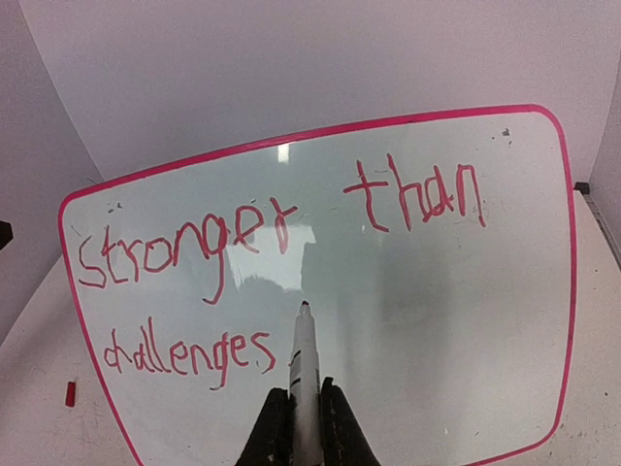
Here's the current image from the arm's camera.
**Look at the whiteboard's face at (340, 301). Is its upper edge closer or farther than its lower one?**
Closer

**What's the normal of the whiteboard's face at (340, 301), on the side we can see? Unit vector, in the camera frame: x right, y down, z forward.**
[-0.07, 0.13, -0.99]

